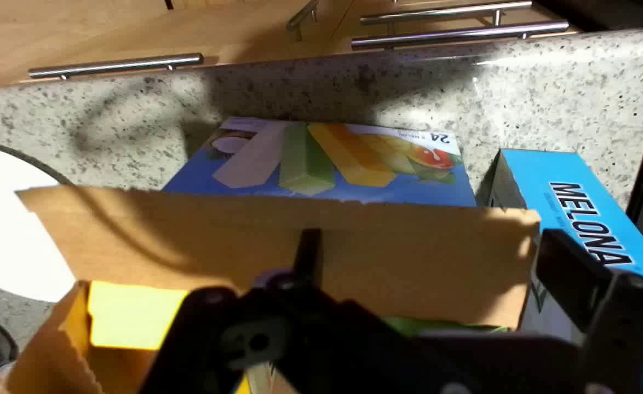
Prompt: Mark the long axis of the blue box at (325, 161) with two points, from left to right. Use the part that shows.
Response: (164, 152) and (478, 169)

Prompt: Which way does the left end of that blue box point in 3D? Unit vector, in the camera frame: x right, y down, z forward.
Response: (-1.00, -0.05, 0.07)

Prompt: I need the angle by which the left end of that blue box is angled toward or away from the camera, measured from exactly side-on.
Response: away by 4 degrees

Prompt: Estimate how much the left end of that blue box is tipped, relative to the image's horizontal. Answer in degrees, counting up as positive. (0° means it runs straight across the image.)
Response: 3

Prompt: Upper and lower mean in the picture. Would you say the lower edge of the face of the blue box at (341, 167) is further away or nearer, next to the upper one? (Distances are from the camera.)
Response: nearer

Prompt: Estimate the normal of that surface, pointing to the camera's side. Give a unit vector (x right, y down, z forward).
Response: (0.01, -0.82, -0.57)

